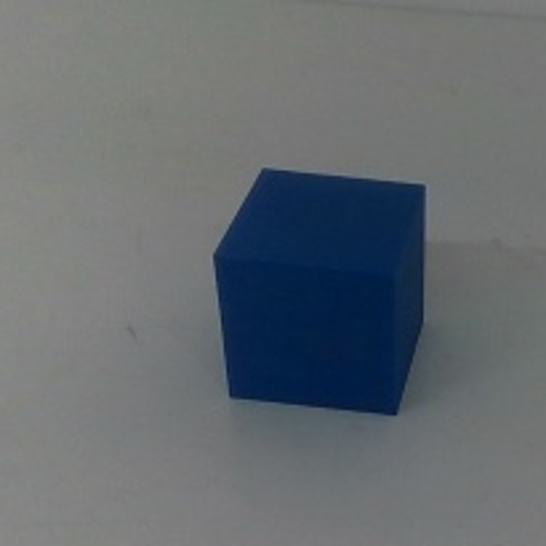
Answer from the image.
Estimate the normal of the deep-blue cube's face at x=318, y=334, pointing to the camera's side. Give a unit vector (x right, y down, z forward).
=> [-0.21, 0.59, -0.78]
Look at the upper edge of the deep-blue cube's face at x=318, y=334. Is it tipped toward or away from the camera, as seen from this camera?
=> toward
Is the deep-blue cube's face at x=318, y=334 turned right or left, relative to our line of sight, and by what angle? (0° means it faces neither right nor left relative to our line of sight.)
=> left by 14 degrees
